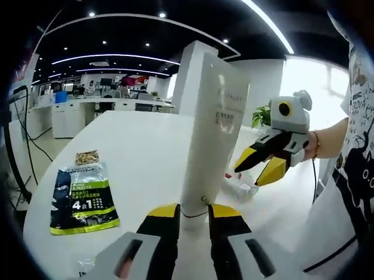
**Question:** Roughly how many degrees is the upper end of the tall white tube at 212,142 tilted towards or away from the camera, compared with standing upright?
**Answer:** towards the camera by 3 degrees

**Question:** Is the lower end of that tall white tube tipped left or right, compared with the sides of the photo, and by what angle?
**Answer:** left by 13 degrees

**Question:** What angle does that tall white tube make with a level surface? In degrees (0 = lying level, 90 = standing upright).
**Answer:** 86 degrees

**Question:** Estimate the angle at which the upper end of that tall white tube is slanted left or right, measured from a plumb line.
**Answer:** left by 2 degrees

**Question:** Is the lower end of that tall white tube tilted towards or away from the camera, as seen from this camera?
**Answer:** away from the camera

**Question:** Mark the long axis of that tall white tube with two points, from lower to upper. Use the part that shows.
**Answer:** 188,228 and 228,56

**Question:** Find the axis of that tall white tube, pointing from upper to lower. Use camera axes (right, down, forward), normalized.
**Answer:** (-0.14, 0.92, 0.36)

